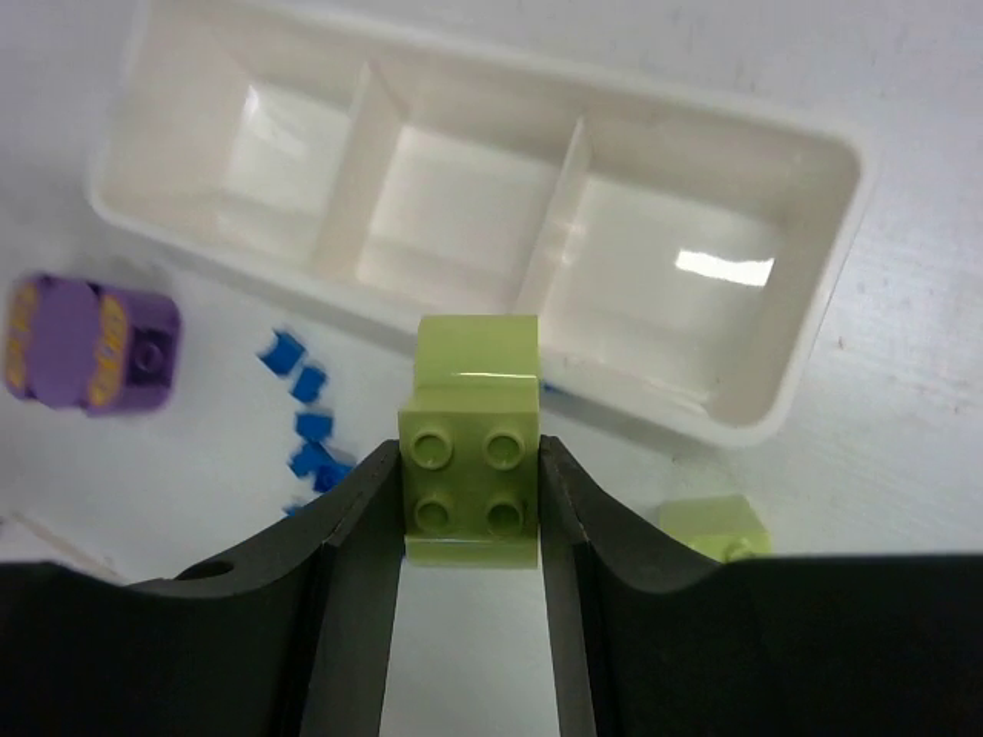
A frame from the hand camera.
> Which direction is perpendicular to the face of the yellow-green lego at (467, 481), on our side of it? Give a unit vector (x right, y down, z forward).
x=-0.05, y=0.13, z=-0.99
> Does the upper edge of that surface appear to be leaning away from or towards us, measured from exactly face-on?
towards
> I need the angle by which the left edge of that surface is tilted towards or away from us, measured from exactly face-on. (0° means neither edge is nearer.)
away by 5 degrees
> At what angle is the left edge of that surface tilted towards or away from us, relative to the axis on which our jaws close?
away by 2 degrees
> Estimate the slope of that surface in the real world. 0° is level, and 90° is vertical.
15 degrees
